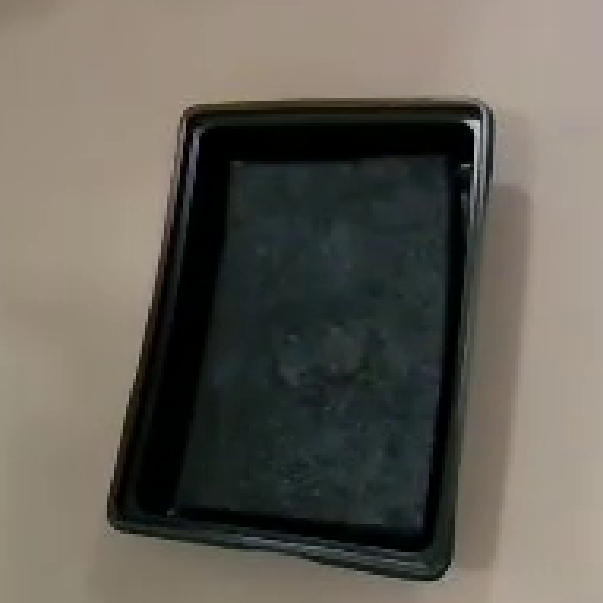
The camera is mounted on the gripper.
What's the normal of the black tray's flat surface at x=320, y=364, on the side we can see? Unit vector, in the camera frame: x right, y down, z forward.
x=-0.30, y=-0.42, z=-0.86

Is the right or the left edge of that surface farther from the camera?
The left edge

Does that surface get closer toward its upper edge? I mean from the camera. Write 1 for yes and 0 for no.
0

